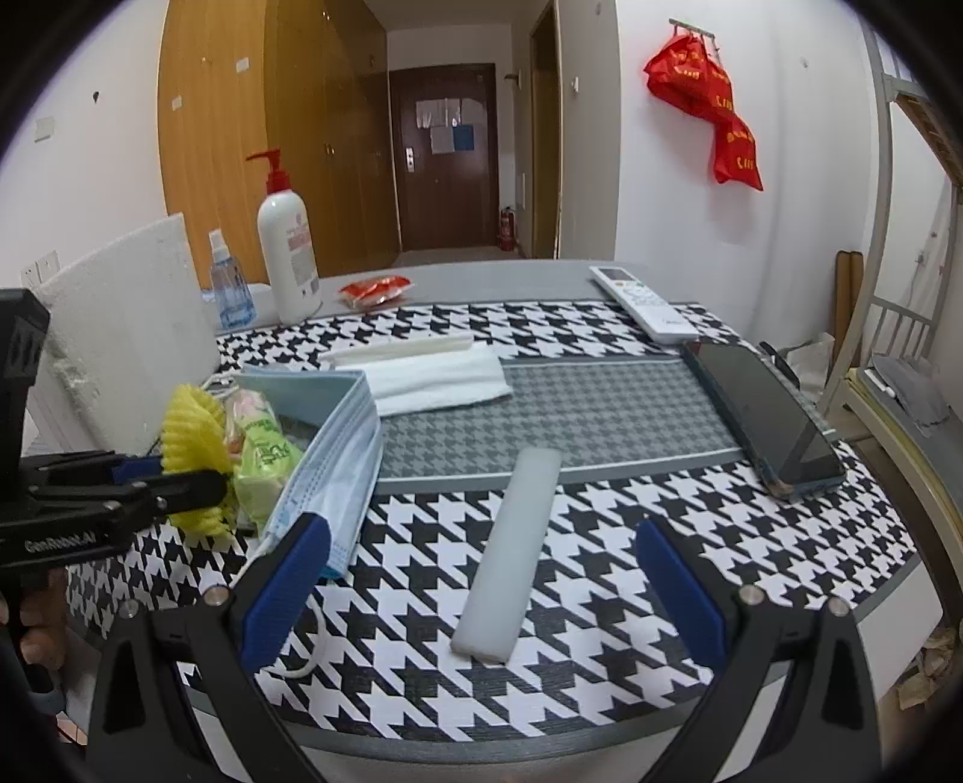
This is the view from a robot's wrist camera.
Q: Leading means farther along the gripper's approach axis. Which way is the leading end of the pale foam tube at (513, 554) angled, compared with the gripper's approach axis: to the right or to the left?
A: to the right
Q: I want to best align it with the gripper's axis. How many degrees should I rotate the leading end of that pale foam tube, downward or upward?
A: turn it 24° downward
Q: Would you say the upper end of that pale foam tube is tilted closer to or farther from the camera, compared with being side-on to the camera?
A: farther from the camera
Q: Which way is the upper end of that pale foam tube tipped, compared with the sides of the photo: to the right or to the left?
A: to the right
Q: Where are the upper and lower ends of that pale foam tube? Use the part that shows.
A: (543, 446) and (478, 659)
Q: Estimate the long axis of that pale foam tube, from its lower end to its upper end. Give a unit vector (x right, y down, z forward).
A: [0.30, -0.56, 0.77]
